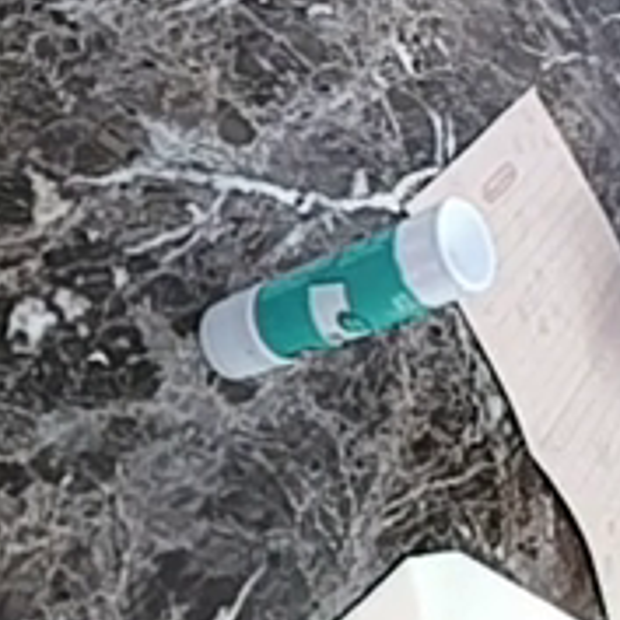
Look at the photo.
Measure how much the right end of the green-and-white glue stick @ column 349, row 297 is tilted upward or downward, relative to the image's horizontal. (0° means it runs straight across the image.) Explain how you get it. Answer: Ends: right column 492, row 237; left column 205, row 355
Result: 22 degrees up
